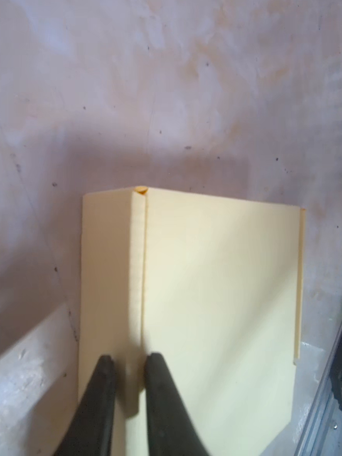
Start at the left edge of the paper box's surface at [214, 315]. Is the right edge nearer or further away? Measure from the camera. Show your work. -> Normal (right, down, forward): [0.72, 0.07, -0.69]
Result: Further away
